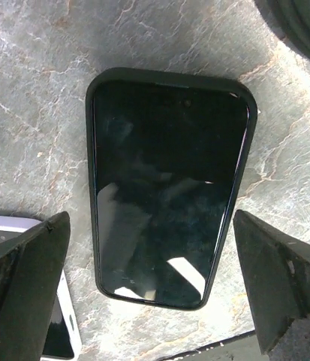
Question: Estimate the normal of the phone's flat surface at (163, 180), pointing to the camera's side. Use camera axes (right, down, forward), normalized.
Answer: x=-0.12, y=0.51, z=-0.85

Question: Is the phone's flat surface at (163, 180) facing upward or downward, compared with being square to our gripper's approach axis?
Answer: Up

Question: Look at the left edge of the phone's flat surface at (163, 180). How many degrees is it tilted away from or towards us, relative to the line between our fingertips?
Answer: Away by 7°

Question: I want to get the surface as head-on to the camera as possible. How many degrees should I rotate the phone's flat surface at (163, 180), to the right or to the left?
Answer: Turn it right by 6°

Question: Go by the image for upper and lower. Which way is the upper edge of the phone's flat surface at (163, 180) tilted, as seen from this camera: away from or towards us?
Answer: Towards

